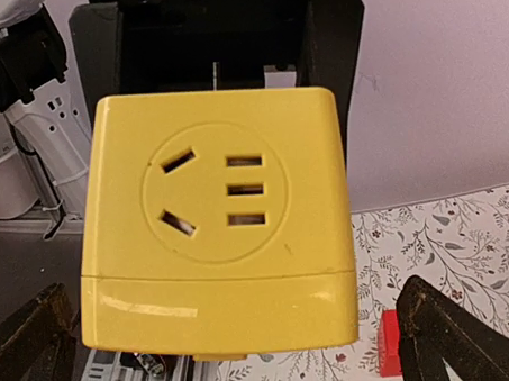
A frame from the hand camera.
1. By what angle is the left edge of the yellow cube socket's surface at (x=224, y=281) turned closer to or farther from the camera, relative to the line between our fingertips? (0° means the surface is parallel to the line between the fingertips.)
2 degrees farther.
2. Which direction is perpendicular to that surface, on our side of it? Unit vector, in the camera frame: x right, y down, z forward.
(0.01, -0.25, -0.97)
